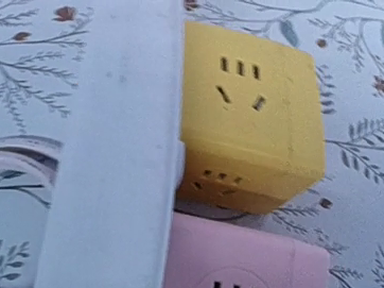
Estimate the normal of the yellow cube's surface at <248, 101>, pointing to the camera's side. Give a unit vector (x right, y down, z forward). (0.25, -0.42, -0.87)
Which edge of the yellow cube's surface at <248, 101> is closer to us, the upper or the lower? lower
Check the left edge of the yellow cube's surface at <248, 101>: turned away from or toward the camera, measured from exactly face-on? toward
